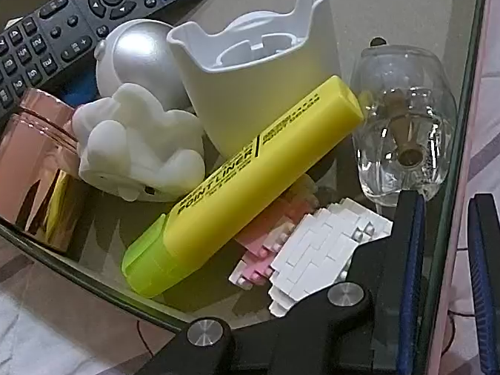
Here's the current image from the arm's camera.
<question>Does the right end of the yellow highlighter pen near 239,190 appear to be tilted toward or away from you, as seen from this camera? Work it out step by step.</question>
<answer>Ends: right 352,92; left 132,289
Axis, left to right (right, down, forward): x=0.70, y=-0.60, z=-0.38
Result: toward</answer>
